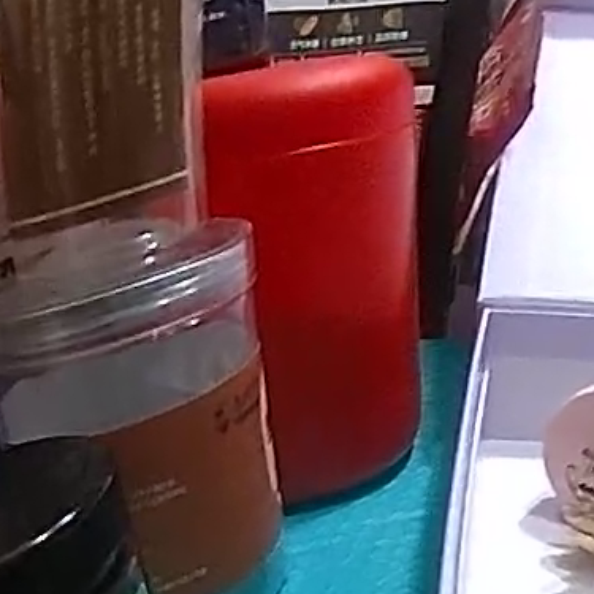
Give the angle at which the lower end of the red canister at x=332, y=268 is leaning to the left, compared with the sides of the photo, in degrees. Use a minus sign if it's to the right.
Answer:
-8
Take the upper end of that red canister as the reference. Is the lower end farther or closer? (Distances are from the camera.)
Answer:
Farther
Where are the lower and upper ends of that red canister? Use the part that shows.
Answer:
x=368, y=484 and x=309, y=53
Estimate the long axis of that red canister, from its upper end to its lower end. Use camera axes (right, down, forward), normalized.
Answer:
x=0.20, y=0.94, z=0.28
